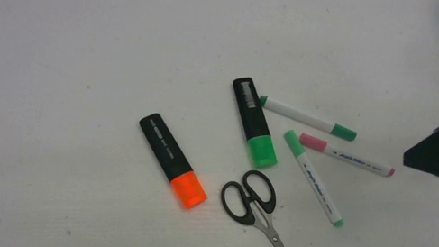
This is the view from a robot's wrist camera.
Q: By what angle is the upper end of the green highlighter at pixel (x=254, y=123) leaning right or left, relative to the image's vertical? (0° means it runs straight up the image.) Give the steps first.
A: Ends: upper (x=242, y=77); lower (x=265, y=167)
Result: 15 deg left
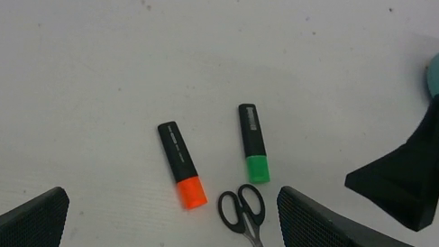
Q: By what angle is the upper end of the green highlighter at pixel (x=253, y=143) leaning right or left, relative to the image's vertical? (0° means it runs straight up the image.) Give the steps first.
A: Ends: upper (x=246, y=103); lower (x=261, y=183)
Result: 10 deg left
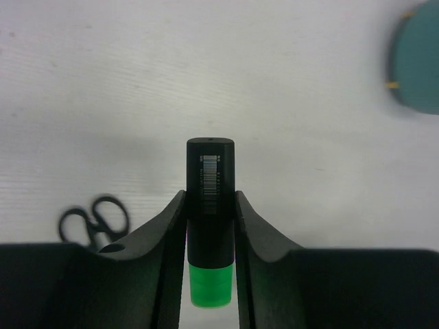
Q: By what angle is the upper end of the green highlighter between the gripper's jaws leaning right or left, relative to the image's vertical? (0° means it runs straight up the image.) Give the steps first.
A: Ends: upper (x=209, y=138); lower (x=211, y=307)
Result: 1 deg left
